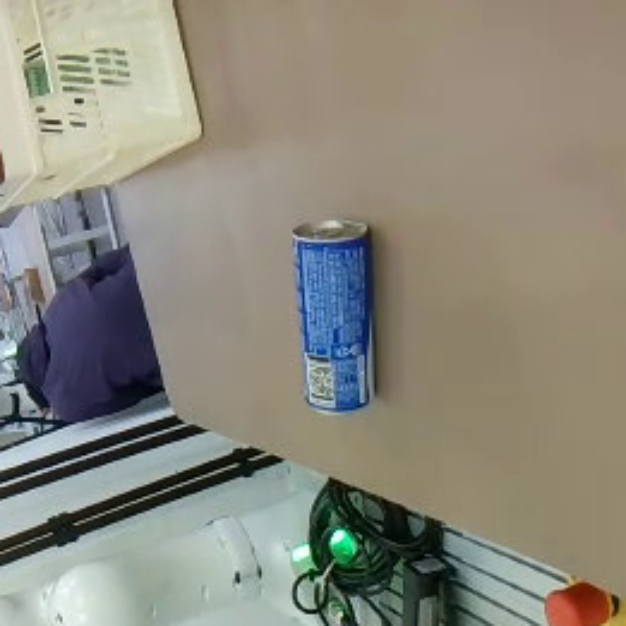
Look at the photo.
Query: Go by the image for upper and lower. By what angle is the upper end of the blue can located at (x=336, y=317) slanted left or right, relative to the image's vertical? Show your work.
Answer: Ends: upper (x=333, y=221); lower (x=339, y=413)
Result: 2° left.
